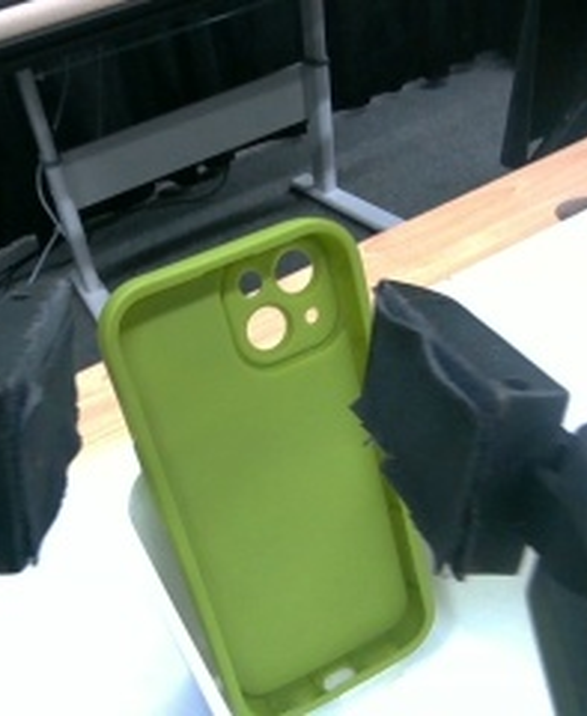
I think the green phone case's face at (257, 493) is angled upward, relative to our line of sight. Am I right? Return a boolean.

False

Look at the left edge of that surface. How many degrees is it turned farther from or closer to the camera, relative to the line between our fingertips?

18 degrees closer

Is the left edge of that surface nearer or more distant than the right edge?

Nearer

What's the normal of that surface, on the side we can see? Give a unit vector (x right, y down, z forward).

x=0.47, y=0.21, z=-0.86

